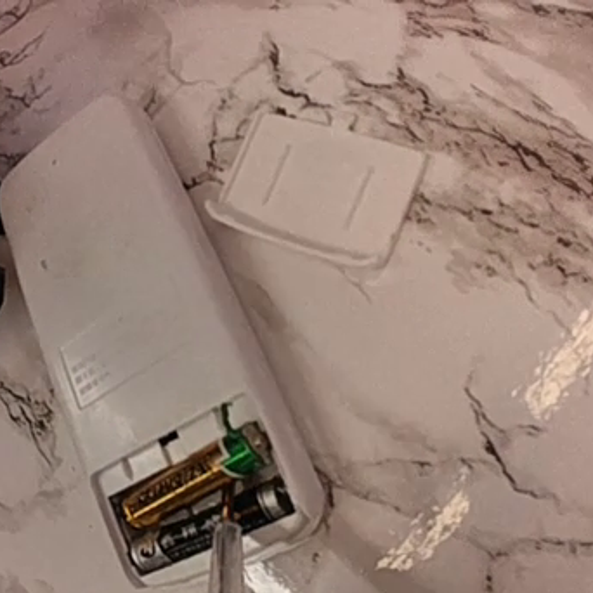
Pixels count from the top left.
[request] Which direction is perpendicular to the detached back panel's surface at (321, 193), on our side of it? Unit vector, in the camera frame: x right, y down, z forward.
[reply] [-0.32, -0.24, -0.92]
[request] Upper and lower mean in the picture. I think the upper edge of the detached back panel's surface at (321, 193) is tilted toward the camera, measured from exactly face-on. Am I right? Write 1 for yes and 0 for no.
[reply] 0
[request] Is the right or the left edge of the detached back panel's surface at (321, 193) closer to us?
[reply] Right
